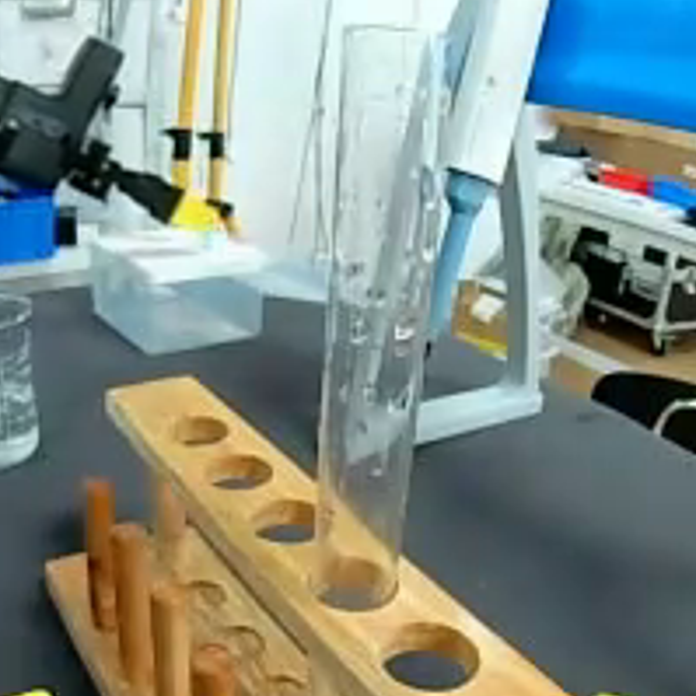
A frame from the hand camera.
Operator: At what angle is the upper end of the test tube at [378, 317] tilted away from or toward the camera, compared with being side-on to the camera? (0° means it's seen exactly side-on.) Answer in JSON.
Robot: {"direction": "toward", "degrees": 18}
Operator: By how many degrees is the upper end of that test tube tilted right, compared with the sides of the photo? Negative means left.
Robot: 5
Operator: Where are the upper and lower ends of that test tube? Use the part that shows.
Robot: [399, 28] and [353, 608]
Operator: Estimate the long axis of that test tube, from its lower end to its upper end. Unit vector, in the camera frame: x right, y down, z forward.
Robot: [0.07, -0.95, -0.31]
